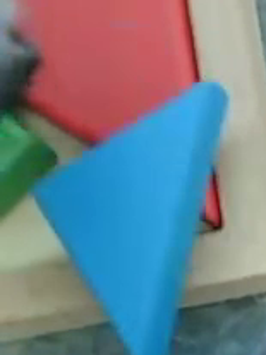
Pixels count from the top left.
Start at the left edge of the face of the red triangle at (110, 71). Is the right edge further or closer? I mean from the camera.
Closer.
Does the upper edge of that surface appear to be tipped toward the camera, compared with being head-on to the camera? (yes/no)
No.
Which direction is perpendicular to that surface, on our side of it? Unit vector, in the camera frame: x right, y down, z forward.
(-0.41, -0.39, -0.83)
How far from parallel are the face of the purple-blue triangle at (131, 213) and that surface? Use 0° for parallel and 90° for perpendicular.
7°.
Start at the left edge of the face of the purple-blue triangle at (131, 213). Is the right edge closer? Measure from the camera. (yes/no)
Yes.
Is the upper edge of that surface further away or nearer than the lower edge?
Further away.
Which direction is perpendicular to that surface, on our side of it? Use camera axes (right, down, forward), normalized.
(-0.51, -0.42, -0.75)
